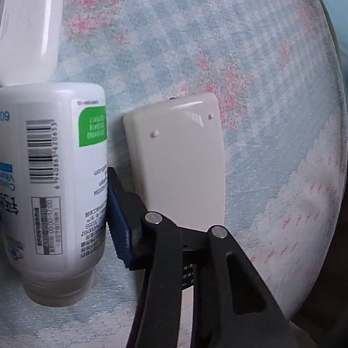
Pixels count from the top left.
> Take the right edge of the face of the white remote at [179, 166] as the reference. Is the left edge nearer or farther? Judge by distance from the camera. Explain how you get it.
Normal (right, down, forward): x=0.54, y=0.26, z=-0.80
Result: nearer
